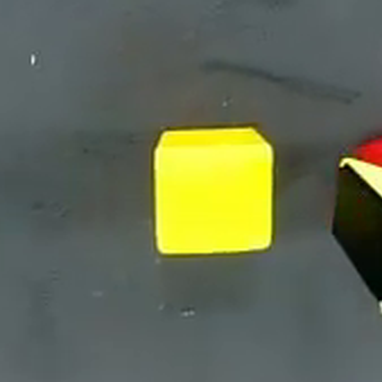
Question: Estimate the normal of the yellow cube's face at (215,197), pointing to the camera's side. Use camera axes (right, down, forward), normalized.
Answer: [0.04, 0.25, -0.97]

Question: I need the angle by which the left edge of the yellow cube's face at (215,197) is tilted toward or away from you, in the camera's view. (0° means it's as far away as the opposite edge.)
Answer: 5 degrees toward me.

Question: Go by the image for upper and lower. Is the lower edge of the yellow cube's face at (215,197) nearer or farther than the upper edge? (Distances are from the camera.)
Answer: Farther.

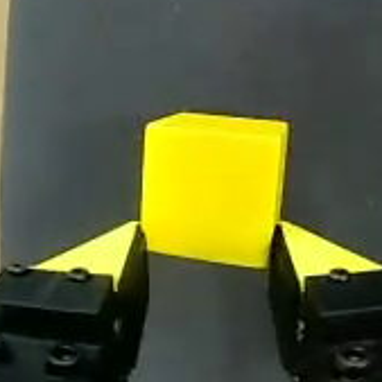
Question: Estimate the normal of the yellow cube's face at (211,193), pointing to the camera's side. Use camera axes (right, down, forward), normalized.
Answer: [-0.16, 0.24, -0.96]

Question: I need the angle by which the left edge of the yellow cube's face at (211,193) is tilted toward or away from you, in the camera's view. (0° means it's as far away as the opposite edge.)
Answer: 7 degrees away from me.

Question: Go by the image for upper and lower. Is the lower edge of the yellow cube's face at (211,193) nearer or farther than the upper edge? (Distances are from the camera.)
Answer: Farther.

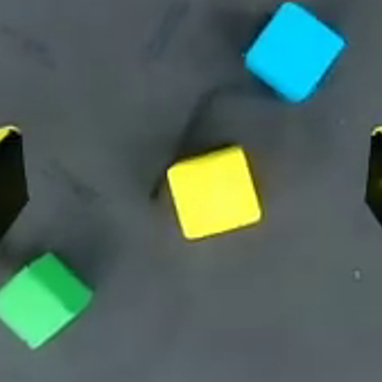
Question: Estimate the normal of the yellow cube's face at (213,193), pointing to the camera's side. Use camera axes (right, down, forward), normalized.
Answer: [-0.08, 0.15, -0.99]

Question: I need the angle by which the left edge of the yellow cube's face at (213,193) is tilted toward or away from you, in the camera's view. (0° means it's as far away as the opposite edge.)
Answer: 2 degrees away from me.

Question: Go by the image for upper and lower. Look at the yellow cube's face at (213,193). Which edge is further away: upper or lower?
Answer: The lower edge.

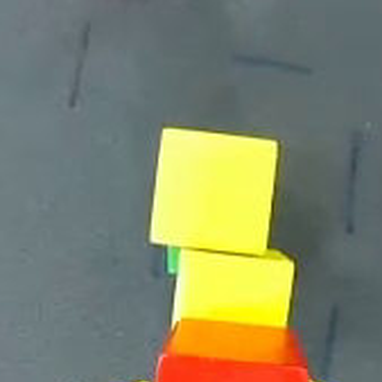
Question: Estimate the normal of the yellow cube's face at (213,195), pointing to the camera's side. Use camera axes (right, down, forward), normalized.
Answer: [-0.07, -0.02, -1.00]

